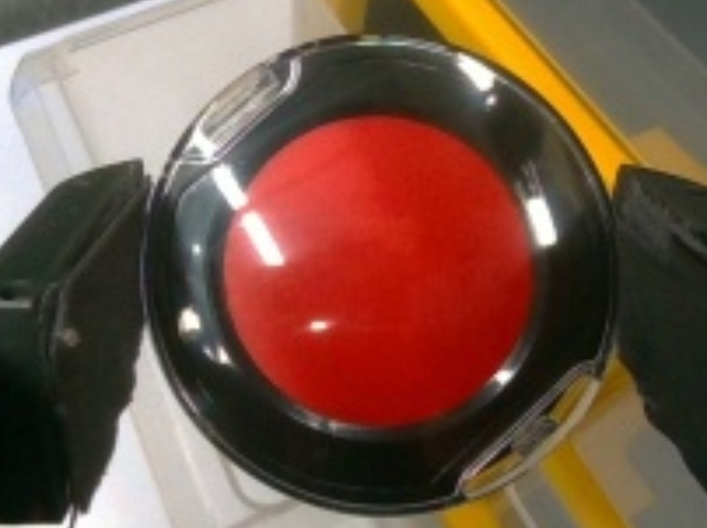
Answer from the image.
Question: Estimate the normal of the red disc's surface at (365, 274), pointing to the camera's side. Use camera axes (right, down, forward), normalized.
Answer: [0.04, -0.02, -1.00]

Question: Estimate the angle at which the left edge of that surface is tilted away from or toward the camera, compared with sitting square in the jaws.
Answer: away from the camera by 2 degrees

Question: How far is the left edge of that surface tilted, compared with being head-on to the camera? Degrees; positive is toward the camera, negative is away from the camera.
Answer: 3

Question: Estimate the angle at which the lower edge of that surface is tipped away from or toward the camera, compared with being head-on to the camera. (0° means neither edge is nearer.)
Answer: toward the camera by 1 degree

